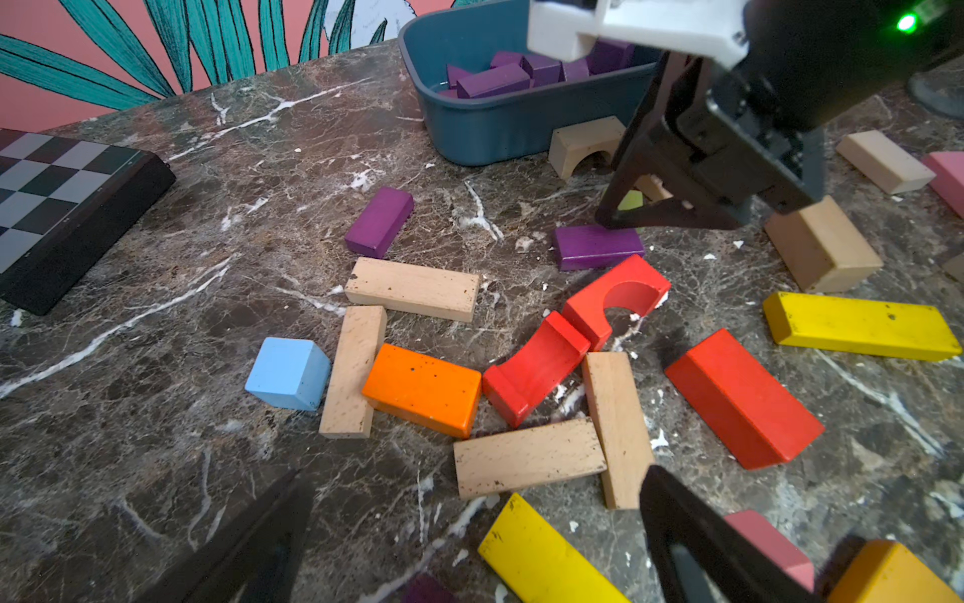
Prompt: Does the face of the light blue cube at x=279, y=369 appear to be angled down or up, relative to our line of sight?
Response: Up.

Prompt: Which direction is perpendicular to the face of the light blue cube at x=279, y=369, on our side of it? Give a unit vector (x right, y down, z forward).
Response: (0.00, -0.51, -0.86)

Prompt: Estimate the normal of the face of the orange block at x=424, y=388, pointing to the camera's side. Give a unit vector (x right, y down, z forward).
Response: (-0.02, -0.51, -0.86)

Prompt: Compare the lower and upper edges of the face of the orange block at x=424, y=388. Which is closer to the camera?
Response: Lower.

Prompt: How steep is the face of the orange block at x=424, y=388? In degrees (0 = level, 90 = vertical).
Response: 1°.

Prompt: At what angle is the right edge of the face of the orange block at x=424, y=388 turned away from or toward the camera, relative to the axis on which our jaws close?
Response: Toward by 2°.

